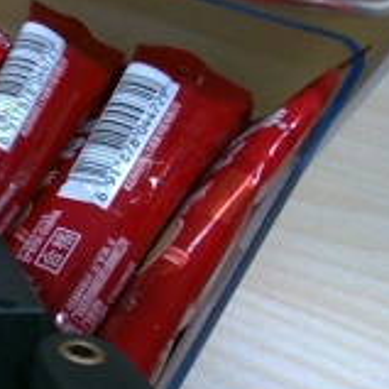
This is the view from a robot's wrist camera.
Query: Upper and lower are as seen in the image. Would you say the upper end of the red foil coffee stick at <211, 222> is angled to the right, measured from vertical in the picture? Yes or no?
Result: Yes
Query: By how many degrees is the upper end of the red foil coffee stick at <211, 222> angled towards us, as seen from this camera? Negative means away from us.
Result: -30
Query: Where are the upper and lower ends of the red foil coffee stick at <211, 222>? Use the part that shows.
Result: <325, 65> and <115, 354>
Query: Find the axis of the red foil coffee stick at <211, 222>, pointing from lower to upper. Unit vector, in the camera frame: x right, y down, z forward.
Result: (0.47, -0.74, 0.48)
